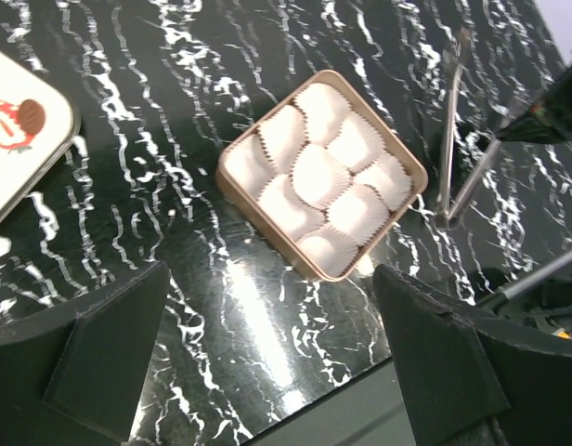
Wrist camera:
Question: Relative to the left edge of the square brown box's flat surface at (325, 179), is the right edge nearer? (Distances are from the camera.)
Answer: no

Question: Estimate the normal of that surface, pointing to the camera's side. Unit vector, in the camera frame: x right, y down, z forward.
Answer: [0.28, -0.16, -0.95]

